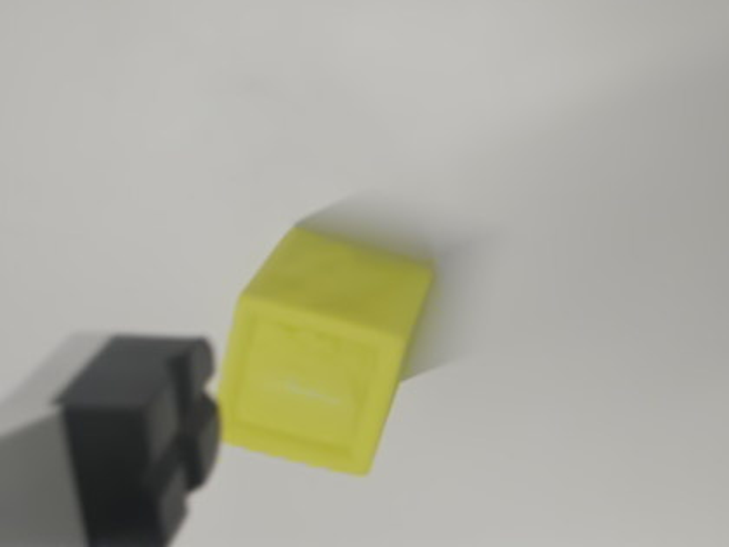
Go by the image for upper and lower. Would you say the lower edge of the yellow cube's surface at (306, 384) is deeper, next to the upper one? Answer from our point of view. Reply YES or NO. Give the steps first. Normal (right, down, forward): (-0.24, 0.42, -0.87)
Result: YES
